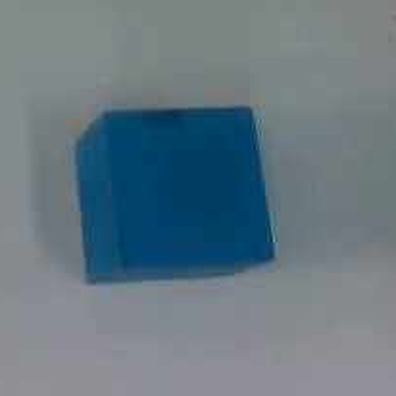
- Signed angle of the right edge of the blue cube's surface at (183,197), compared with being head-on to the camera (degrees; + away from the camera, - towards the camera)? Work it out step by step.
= Normal (right, down, forward): x=0.28, y=-0.18, z=-0.95
Result: 16
